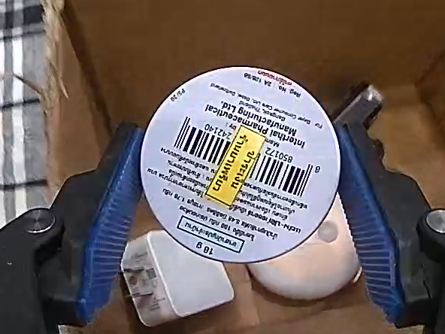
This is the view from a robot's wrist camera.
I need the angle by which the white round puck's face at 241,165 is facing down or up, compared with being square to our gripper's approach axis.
35 degrees up
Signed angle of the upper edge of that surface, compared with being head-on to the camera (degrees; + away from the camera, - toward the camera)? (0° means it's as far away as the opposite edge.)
2
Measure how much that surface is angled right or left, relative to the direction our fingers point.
3 degrees left
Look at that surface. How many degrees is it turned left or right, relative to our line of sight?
1 degree left
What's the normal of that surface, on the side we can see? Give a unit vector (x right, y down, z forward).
(-0.06, -0.03, -1.00)
